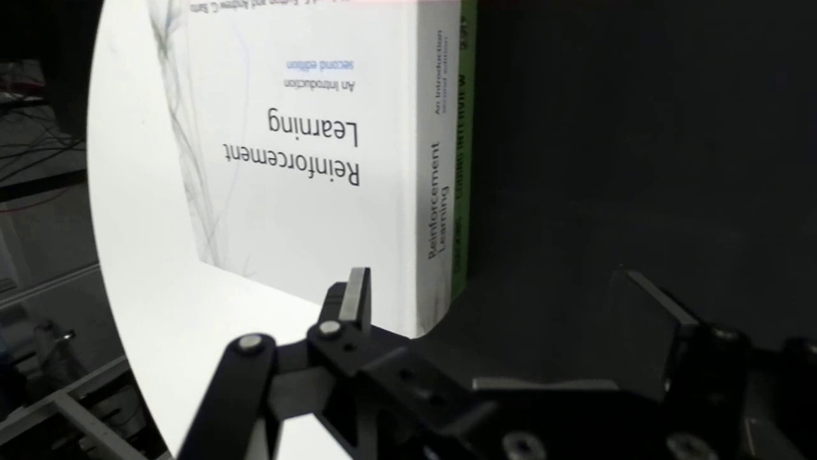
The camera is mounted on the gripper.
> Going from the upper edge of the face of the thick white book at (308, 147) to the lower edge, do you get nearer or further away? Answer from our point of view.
further away
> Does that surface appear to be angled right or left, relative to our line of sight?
left
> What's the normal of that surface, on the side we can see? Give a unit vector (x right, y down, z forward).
(-0.51, 0.31, -0.80)
